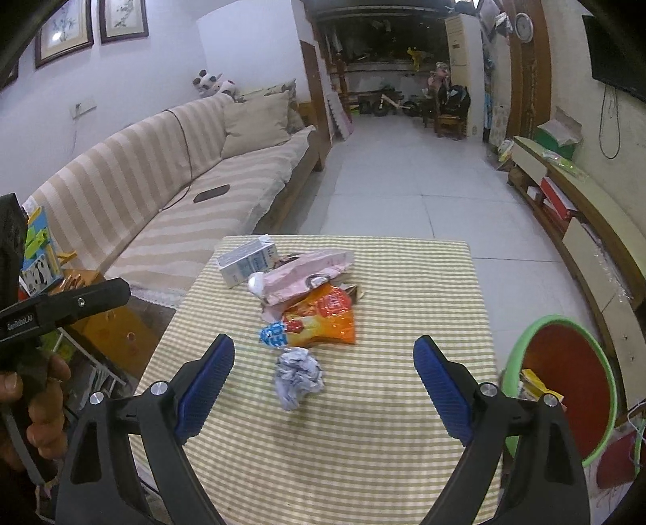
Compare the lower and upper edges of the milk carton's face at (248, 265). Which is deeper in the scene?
the lower edge
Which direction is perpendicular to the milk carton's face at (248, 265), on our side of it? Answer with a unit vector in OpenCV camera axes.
x=0.53, y=0.53, z=-0.66
